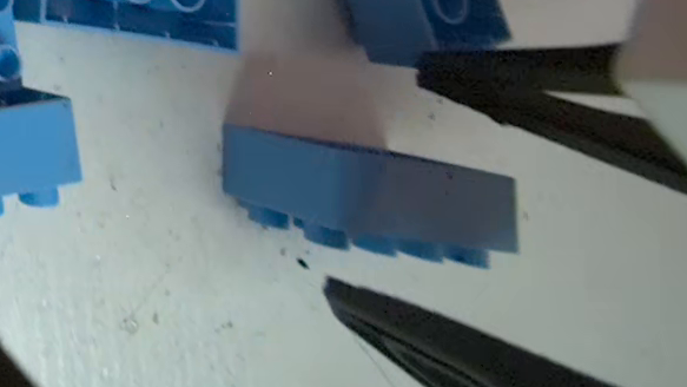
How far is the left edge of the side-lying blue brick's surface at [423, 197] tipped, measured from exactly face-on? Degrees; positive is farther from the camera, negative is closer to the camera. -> -55
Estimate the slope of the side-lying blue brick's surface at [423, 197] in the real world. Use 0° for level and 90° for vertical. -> 1°
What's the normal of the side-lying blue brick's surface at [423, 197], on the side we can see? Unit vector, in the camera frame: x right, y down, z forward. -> (0.79, 0.14, -0.60)
